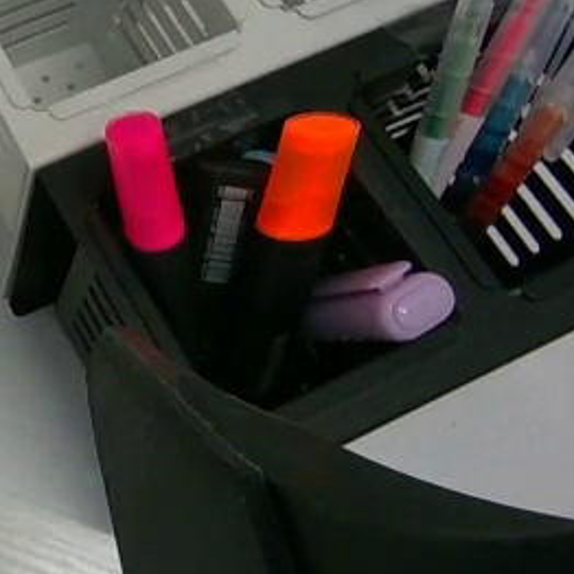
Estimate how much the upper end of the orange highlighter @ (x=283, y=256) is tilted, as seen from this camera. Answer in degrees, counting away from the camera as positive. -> -29
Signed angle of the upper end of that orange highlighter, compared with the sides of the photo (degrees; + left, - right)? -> -17
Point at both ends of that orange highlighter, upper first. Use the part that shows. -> (x=325, y=111) and (x=240, y=398)
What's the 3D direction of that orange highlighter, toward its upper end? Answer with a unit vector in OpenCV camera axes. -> (0.25, -0.83, -0.50)
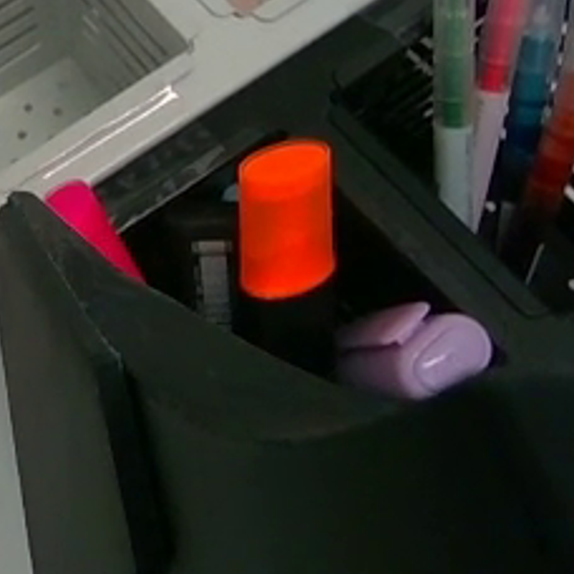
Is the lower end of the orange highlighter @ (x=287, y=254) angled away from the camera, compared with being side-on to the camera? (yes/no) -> Yes
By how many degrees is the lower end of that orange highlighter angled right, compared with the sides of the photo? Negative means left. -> 1
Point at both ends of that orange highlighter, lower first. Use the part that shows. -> (x=290, y=371) and (x=285, y=142)
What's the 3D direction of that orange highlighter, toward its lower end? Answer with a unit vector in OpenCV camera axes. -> (-0.01, 0.86, 0.52)
